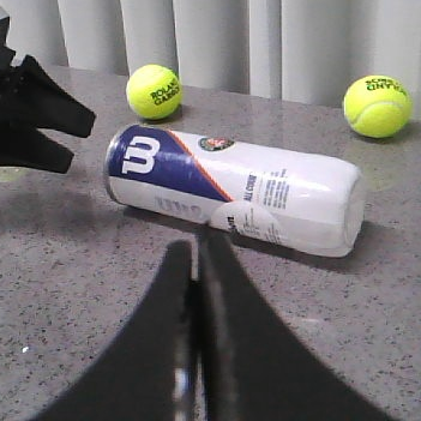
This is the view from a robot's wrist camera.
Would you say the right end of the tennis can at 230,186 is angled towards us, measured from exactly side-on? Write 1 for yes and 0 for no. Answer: 1
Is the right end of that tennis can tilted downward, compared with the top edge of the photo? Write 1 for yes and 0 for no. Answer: 1
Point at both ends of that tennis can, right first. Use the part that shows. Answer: 362,216 and 105,158
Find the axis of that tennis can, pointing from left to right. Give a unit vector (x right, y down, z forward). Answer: x=0.88, y=0.22, z=-0.41
